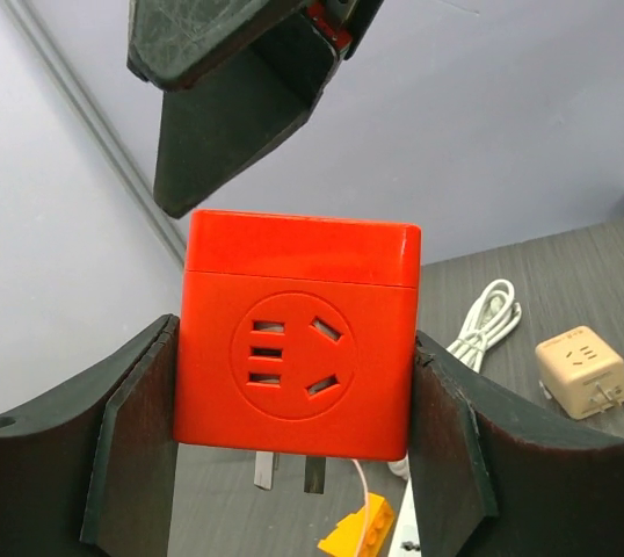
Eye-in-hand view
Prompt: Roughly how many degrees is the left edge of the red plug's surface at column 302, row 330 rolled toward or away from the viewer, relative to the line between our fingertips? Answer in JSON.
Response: {"direction": "away", "degrees": 3}

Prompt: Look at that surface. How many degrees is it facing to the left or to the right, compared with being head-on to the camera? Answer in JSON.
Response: {"direction": "left", "degrees": 3}

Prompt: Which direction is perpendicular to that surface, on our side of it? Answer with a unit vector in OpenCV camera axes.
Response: x=-0.04, y=-0.05, z=-1.00

